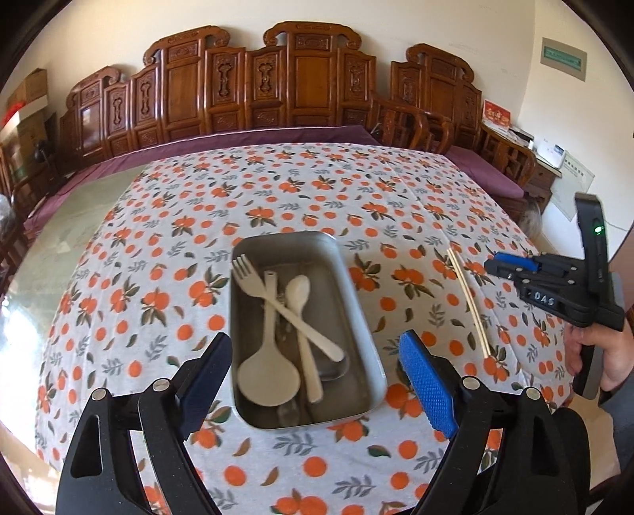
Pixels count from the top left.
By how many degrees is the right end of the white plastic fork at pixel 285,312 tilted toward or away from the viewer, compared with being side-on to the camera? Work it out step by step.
Ends: right 343,358; left 229,264
Axis, left to right (right, down, forward): [0.78, 0.56, -0.28]
Result: Toward the viewer by 16 degrees
